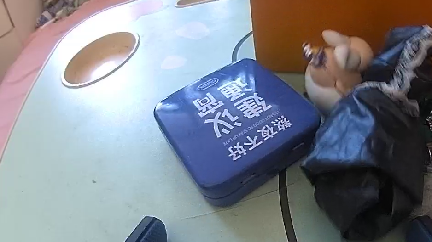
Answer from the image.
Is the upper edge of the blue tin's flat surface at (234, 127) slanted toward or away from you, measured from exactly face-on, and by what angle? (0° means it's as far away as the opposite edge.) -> 38 degrees away
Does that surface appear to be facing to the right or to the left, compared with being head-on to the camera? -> left
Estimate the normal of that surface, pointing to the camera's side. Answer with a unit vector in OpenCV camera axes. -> (-0.25, -0.62, -0.75)
